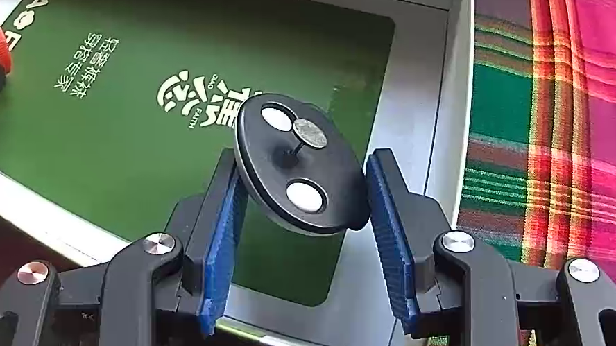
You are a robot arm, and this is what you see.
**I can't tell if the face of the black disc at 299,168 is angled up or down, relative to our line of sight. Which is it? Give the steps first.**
Normal (right, down, forward): (0.44, -0.54, -0.71)
Result: Up.

